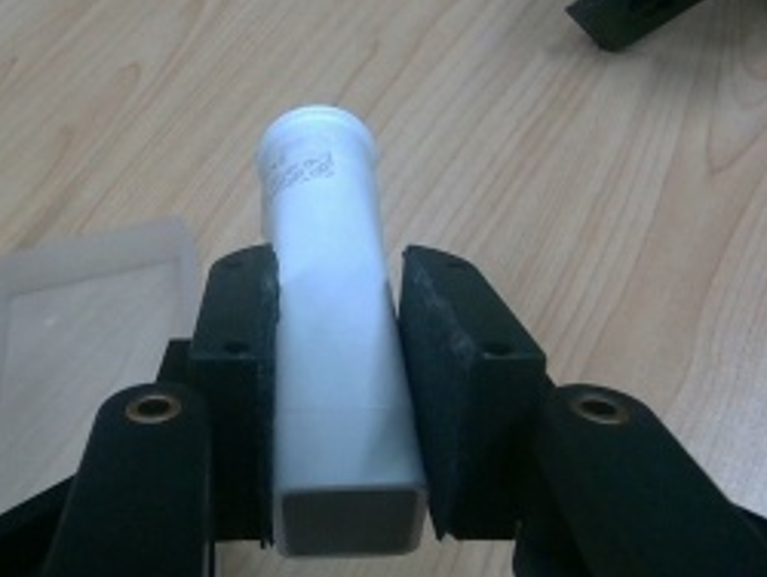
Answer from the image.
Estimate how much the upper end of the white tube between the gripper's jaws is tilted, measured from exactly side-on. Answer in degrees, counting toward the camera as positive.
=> -43
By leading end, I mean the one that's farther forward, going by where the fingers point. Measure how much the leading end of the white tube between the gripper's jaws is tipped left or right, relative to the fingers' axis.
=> 0 degrees
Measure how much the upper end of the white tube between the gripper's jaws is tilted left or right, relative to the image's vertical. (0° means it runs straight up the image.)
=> left by 4 degrees
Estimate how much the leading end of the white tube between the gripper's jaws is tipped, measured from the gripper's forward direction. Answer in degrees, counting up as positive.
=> 31
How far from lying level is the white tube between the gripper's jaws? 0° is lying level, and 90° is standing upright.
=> 8 degrees
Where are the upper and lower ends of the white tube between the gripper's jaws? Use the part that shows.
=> (319, 105) and (349, 555)
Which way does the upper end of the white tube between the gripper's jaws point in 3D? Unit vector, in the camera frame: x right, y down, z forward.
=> (-0.10, -0.75, 0.65)
